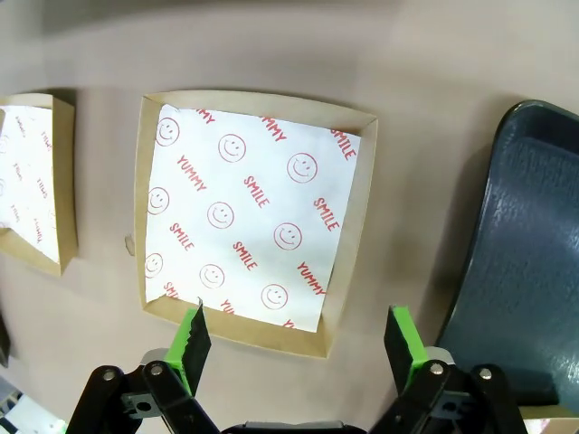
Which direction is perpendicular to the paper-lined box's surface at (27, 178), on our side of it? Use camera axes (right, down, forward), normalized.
x=-0.16, y=0.27, z=-0.95
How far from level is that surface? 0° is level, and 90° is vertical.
2 deg
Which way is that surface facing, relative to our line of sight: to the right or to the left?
left
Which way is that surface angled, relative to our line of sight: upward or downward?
down
